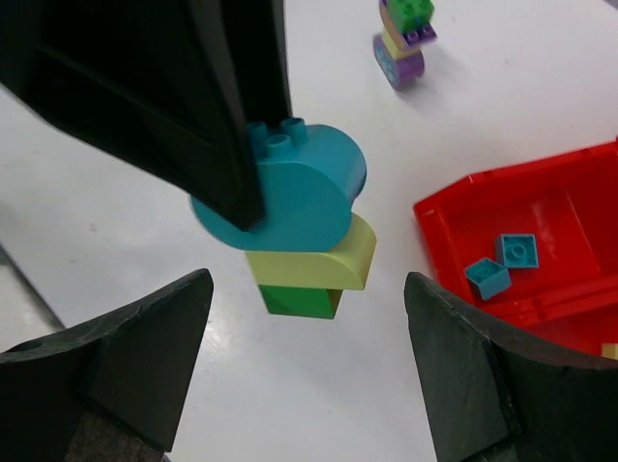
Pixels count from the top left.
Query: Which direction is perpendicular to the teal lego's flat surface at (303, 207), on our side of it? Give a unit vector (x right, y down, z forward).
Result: [-0.28, 0.61, -0.74]
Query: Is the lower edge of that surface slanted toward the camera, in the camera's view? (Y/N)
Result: N
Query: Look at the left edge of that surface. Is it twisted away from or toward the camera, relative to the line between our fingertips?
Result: Away
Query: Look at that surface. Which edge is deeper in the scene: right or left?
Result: Left
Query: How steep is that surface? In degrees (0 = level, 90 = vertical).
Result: 54°
